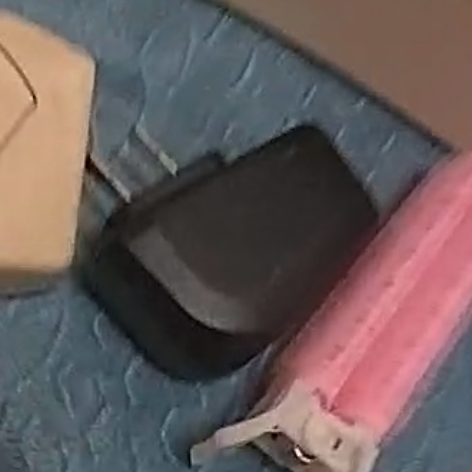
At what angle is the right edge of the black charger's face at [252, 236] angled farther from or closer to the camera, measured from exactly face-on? farther by 26 degrees
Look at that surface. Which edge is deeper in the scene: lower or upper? upper
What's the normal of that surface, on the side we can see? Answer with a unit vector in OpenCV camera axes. (0.39, -0.34, -0.86)
